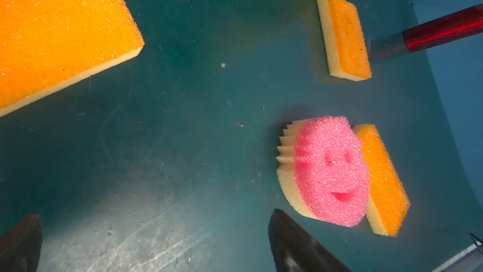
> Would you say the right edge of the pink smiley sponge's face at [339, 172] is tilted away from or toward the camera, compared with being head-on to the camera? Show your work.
Normal (right, down, forward): x=0.71, y=-0.08, z=-0.70
Result: Away.
